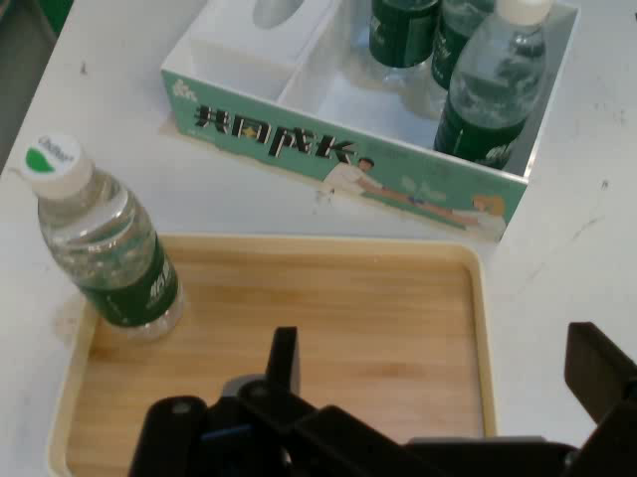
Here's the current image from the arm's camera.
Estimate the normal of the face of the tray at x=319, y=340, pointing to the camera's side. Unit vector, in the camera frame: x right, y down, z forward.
x=-0.03, y=-0.49, z=-0.87

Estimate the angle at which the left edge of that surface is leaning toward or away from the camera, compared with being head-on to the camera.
Away by 2°

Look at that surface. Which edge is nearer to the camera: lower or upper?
Lower

